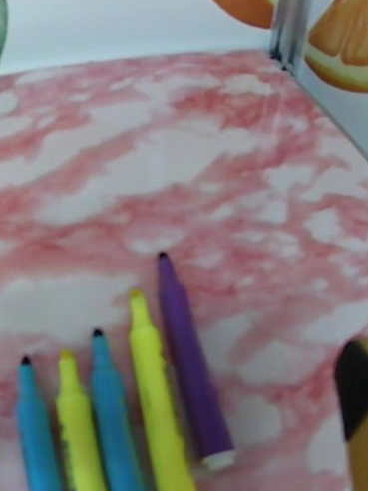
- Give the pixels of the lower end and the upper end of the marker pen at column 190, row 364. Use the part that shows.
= column 220, row 469 and column 160, row 254
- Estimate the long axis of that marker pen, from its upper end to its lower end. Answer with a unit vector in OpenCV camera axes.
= [0.24, 0.75, -0.62]
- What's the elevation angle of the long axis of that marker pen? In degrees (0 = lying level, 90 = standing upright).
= 2°
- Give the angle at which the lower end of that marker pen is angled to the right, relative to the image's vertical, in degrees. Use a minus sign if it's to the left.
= 16
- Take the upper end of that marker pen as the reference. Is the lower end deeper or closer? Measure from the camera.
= closer
